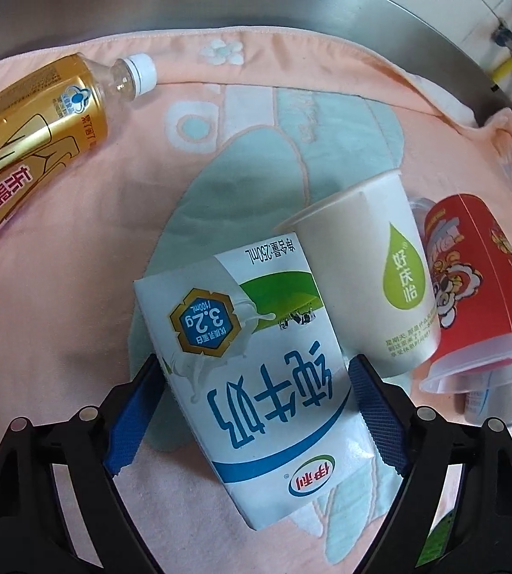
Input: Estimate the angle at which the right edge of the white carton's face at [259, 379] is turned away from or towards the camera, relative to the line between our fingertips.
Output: 15° away.
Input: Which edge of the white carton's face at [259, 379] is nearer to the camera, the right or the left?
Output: Left.
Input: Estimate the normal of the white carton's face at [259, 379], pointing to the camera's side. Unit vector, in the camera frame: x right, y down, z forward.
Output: x=0.27, y=-0.20, z=-0.94
